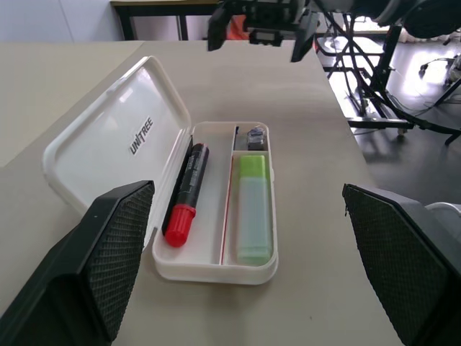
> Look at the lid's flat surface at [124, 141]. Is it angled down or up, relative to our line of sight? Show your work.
Normal (right, down, forward): (0.89, -0.30, -0.33)
Result: up
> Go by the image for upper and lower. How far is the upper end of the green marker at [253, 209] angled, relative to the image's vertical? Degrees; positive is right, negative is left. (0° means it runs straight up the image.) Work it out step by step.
Ends: upper [253, 155]; lower [254, 265]
Result: -1
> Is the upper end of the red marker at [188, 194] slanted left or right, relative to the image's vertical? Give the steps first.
Ends: upper [201, 144]; lower [174, 246]
Result: right
